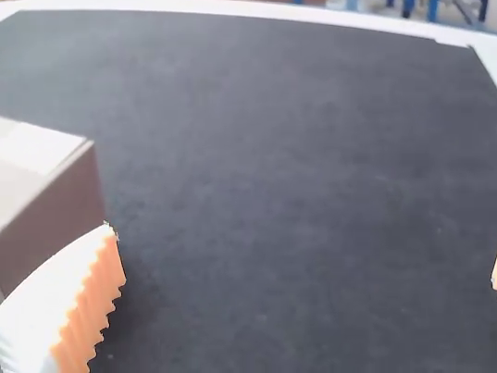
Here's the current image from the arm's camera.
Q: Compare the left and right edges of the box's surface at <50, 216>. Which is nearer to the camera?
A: Left
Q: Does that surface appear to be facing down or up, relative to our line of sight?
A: Down
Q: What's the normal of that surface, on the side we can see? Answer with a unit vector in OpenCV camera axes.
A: [0.95, 0.22, -0.23]
